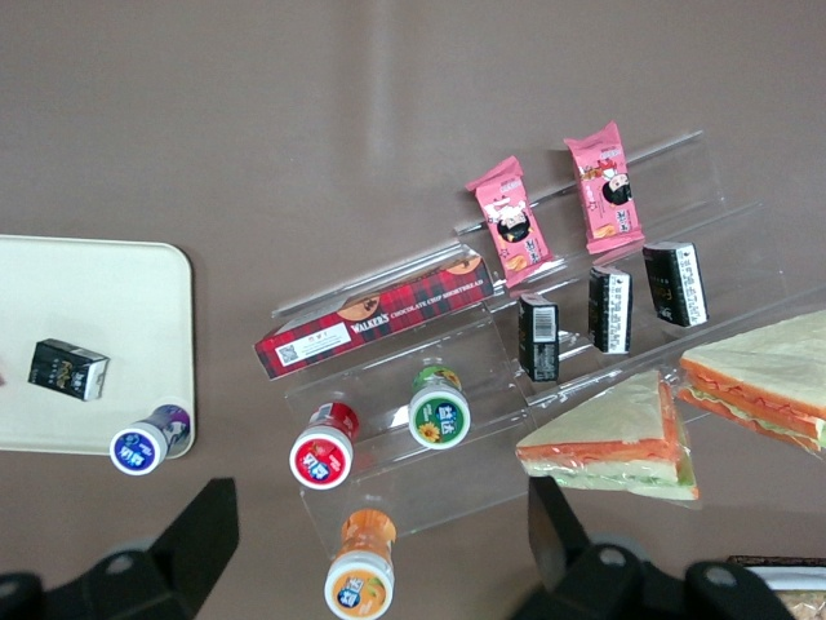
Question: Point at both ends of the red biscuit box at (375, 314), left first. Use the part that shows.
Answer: (259, 359) and (487, 271)

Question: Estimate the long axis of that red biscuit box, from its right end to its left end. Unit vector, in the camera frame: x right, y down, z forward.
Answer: [-0.93, 0.36, 0.07]

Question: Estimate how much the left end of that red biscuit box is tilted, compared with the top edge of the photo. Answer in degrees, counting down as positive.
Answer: 21

